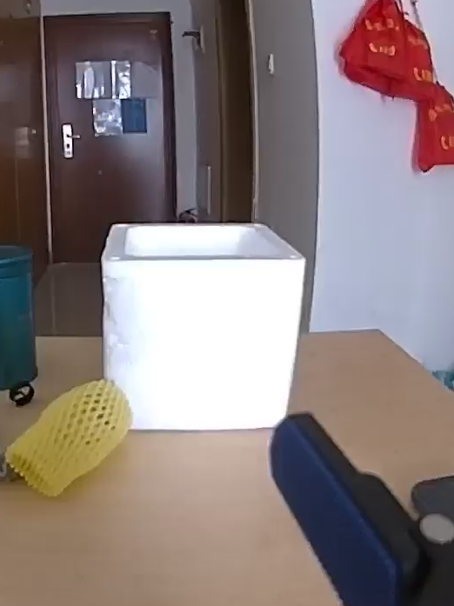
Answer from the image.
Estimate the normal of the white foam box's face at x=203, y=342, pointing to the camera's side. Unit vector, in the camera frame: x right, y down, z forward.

x=0.15, y=0.31, z=-0.94

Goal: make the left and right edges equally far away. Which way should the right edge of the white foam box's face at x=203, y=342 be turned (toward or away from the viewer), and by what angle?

Turn it toward the viewer by 6°

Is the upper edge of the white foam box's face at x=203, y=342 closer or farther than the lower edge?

Closer

